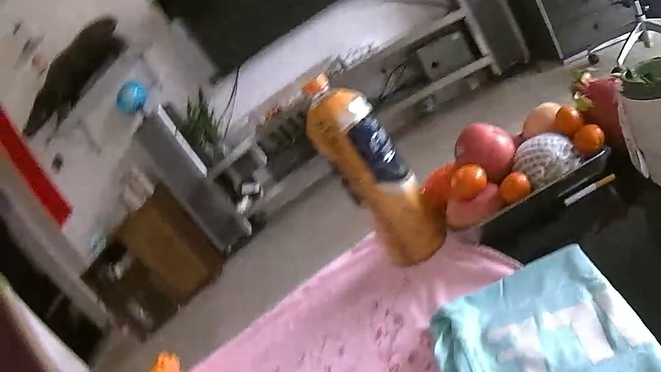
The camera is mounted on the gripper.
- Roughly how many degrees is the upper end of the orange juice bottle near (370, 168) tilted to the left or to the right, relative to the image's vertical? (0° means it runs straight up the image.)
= left by 33°
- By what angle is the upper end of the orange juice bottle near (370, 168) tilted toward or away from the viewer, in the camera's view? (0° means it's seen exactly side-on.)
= toward by 16°
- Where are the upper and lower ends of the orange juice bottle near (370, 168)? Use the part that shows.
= (314, 79) and (428, 257)
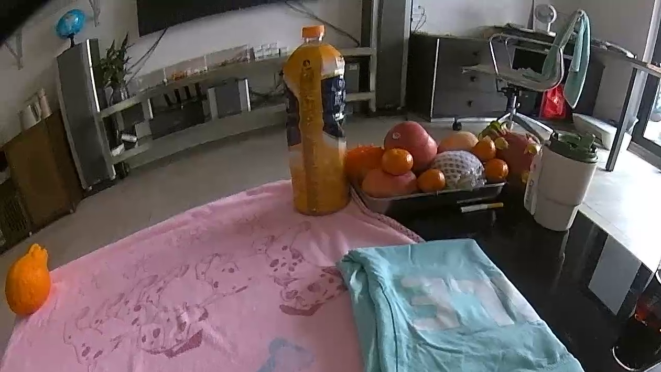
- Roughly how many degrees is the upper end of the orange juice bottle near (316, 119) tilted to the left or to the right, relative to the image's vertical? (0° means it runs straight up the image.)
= left by 2°
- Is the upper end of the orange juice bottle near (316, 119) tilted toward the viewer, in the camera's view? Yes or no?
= yes
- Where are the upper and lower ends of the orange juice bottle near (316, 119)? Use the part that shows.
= (314, 25) and (321, 214)
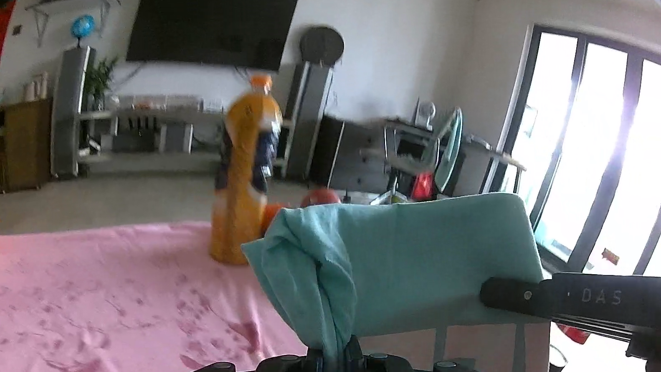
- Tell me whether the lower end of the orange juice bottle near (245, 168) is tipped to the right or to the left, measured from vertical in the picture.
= left
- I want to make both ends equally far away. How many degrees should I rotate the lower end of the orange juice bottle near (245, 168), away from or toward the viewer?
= turn it toward the viewer by 12°
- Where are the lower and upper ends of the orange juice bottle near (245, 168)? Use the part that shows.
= (232, 264) and (264, 74)
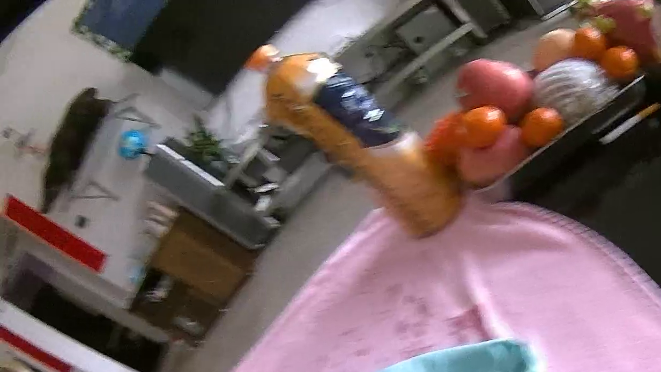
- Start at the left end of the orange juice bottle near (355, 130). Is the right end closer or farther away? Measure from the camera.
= farther away
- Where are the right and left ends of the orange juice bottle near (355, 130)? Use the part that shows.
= (451, 219) and (256, 51)
